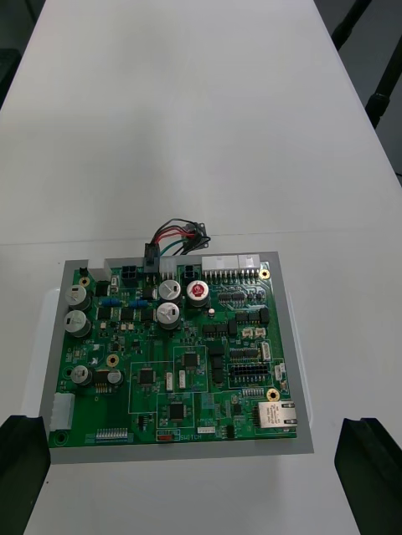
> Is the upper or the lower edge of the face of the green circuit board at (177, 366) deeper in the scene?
The upper edge
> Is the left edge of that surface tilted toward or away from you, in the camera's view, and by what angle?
5° away from me
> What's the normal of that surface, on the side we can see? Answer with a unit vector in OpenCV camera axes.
(-0.02, -0.47, -0.88)
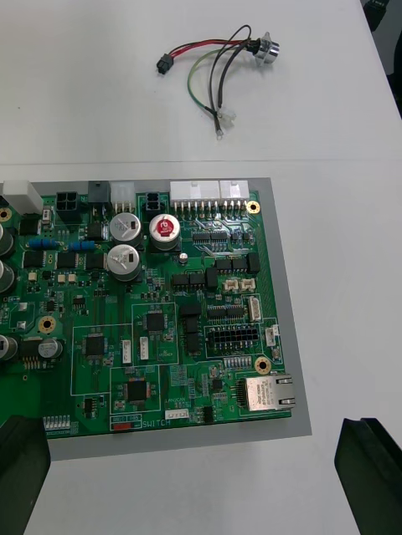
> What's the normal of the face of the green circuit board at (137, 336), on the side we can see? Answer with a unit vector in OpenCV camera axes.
(0.08, -0.30, -0.95)
